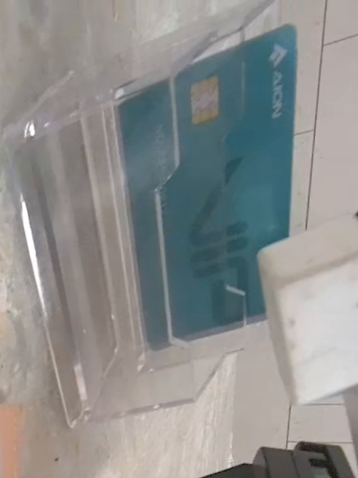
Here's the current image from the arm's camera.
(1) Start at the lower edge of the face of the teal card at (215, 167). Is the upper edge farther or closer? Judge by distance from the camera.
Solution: closer
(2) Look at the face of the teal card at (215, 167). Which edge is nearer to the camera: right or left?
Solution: left
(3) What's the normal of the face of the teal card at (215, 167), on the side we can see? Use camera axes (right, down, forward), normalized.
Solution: x=0.18, y=0.29, z=-0.94
